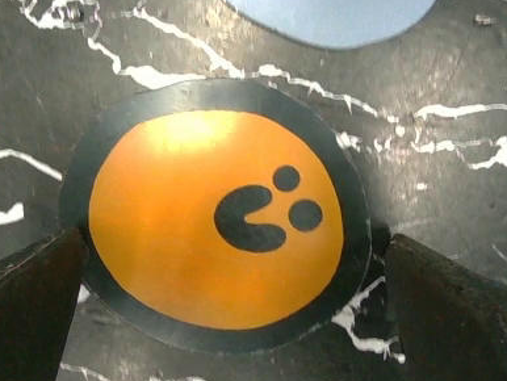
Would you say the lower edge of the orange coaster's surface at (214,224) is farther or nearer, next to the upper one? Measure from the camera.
Farther

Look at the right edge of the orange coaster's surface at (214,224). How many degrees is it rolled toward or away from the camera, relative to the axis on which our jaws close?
1 deg toward the camera

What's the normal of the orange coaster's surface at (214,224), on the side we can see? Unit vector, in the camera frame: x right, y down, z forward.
(0.01, 0.17, -0.99)

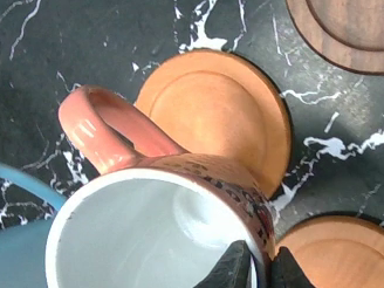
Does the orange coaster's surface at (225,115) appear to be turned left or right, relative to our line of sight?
Left

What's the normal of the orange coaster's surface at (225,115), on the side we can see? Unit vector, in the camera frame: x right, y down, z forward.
(-0.47, 0.17, -0.86)

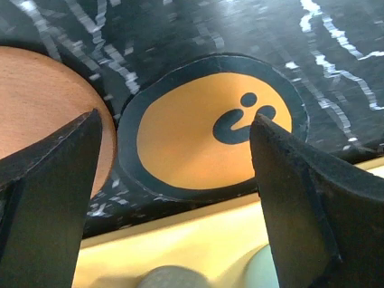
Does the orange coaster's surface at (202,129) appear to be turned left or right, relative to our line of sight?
Right

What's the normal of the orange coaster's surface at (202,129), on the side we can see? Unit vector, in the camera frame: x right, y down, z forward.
(0.16, 0.59, -0.79)

